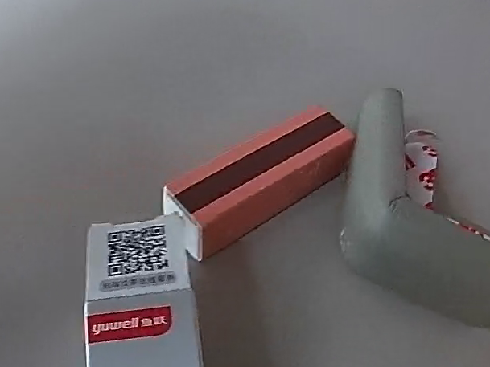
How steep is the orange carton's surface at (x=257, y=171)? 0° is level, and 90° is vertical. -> 1 degree
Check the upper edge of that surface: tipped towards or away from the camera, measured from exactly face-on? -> Away
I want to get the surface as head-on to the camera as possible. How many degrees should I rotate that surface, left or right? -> Turn it left by 12 degrees
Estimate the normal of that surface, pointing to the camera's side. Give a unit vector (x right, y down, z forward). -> x=0.15, y=-0.59, z=-0.79
